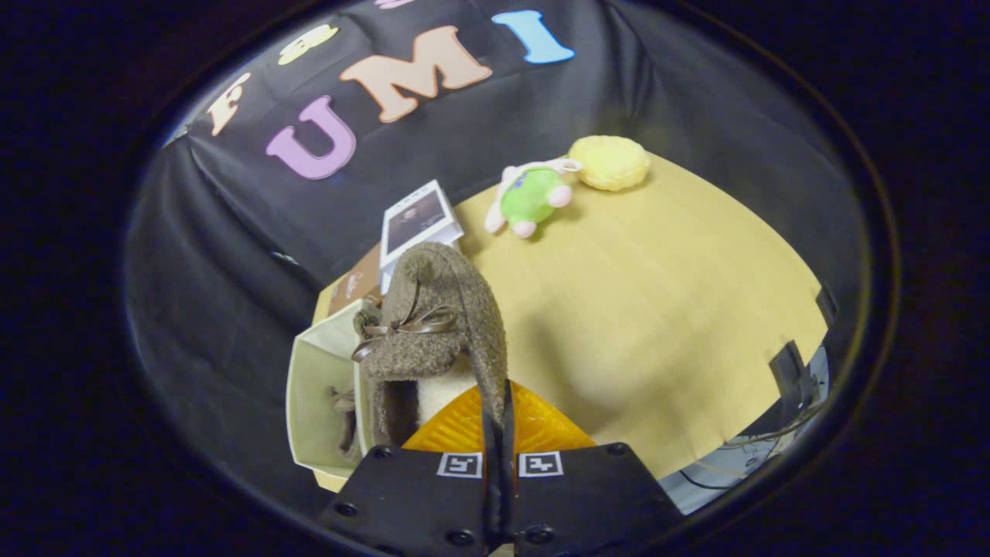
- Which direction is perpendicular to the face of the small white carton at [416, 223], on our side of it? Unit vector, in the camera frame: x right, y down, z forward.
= (-0.40, -0.56, -0.72)
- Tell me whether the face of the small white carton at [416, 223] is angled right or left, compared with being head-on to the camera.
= left
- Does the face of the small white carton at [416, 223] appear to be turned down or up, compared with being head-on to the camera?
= up
